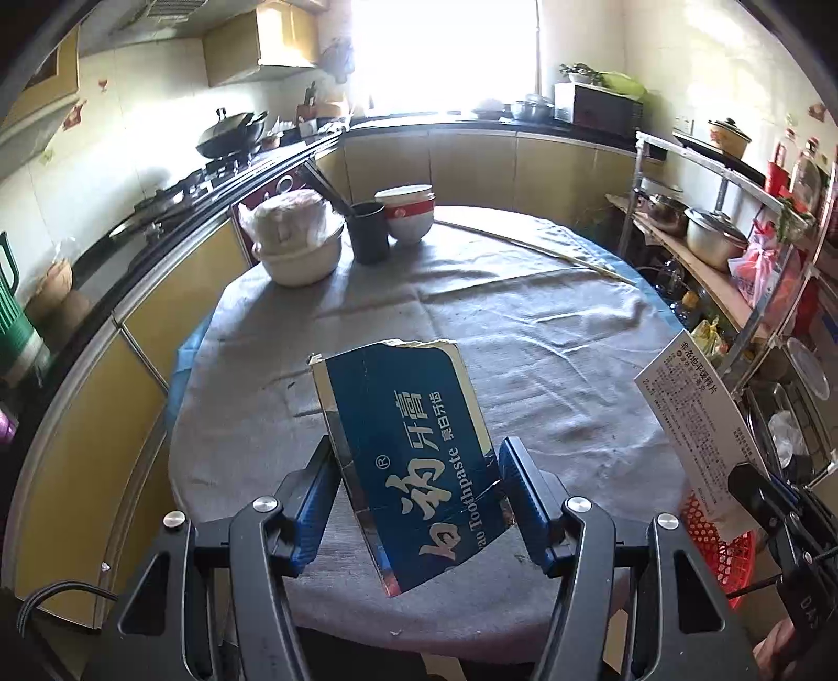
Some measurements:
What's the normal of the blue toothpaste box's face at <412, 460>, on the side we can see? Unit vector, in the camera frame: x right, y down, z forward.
(0.27, -0.34, -0.90)
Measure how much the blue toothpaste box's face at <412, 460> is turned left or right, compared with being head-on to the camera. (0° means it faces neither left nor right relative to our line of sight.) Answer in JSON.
{"direction": "right", "degrees": 15}
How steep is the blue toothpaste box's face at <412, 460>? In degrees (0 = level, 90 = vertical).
32°
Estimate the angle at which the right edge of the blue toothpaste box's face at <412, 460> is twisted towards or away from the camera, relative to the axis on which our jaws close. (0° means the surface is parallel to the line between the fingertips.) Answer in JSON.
{"direction": "away", "degrees": 15}
